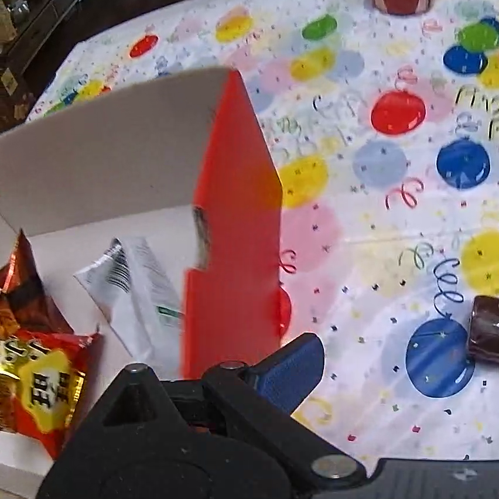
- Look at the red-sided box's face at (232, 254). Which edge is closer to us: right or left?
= The left edge
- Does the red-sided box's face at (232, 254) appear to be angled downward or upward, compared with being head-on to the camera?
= Upward
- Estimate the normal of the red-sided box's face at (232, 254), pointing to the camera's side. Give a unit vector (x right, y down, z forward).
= (0.93, -0.12, -0.34)
